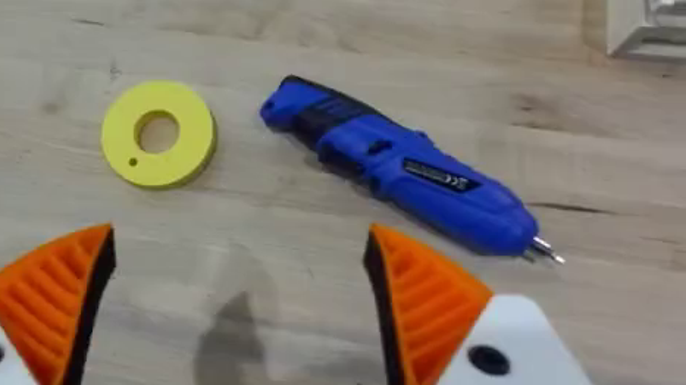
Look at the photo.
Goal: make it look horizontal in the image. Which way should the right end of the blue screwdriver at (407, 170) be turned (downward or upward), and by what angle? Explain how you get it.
Ends: right (562, 263); left (272, 89)
Result: turn it 31° up
